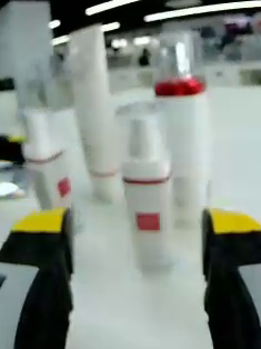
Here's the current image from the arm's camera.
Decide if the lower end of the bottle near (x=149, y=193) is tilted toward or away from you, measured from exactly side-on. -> away from me
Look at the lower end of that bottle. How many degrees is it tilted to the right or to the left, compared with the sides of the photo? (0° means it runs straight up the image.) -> to the right by 5 degrees
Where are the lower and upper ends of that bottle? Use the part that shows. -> (x=155, y=271) and (x=142, y=114)
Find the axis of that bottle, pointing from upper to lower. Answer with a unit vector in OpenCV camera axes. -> [0.10, 0.92, 0.39]
